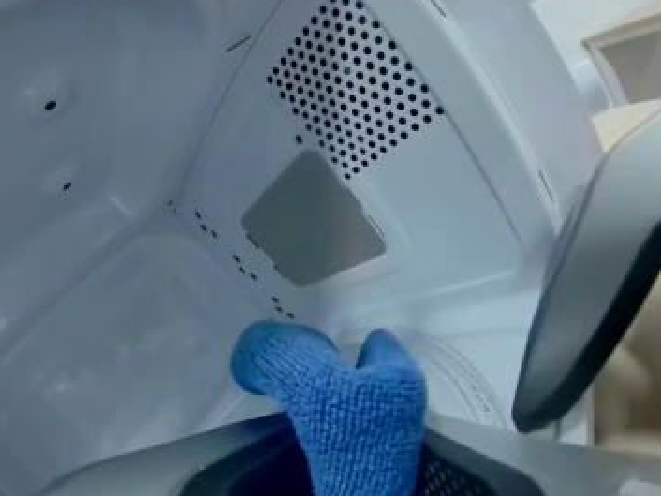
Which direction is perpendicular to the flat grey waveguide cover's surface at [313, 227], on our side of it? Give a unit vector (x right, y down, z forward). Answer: x=-0.51, y=0.56, z=-0.65
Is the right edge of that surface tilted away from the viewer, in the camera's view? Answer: no
